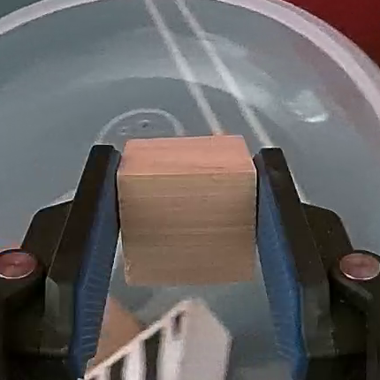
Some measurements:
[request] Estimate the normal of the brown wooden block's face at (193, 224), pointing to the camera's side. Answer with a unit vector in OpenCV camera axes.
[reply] x=-0.04, y=0.54, z=-0.84
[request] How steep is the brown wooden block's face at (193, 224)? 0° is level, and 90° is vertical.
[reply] 63 degrees
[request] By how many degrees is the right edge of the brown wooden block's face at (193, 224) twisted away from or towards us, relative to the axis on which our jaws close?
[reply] towards us by 3 degrees
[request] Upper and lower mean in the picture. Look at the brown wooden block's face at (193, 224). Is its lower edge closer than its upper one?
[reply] no
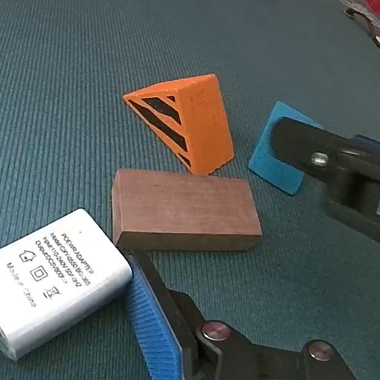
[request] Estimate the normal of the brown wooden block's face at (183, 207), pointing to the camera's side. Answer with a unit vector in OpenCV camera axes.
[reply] x=0.38, y=-0.55, z=-0.74
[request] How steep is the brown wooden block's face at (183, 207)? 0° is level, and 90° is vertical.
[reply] 1 degree
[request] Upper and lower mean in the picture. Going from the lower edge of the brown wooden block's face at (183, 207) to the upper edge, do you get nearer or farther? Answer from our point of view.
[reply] farther
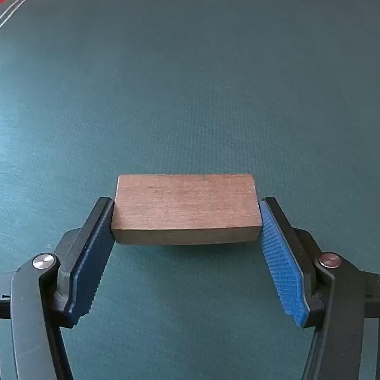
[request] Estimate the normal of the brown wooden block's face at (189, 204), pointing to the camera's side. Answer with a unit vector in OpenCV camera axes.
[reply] x=0.01, y=-0.51, z=-0.86
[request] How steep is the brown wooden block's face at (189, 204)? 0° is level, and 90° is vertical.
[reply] 0 degrees
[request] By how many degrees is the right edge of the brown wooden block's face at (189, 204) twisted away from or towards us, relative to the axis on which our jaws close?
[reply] 0 degrees
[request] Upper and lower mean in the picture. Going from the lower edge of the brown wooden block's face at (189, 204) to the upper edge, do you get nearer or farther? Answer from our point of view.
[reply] farther
